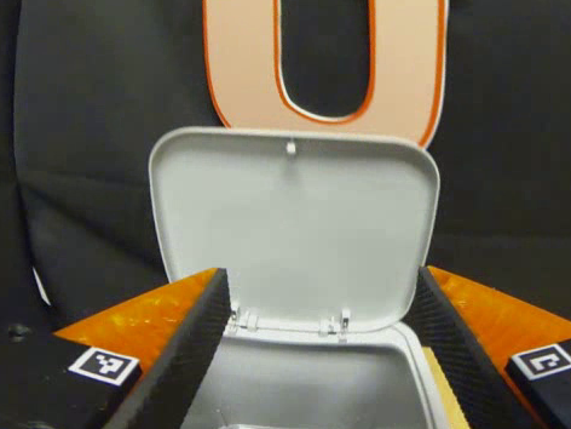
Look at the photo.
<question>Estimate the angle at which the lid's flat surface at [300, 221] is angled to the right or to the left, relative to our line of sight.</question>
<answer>5° left</answer>
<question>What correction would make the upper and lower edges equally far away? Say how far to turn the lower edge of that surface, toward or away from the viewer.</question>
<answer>turn it 31° toward the viewer</answer>
